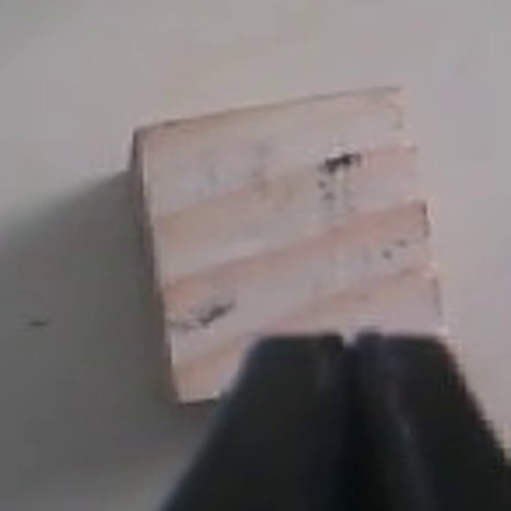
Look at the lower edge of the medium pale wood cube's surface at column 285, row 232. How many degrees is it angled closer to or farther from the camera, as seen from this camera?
Closer to the camera by 6 deg.
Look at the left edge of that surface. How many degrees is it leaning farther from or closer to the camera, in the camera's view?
Closer to the camera by 6 deg.
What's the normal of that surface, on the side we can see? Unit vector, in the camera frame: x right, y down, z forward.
x=0.09, y=-0.09, z=-0.99
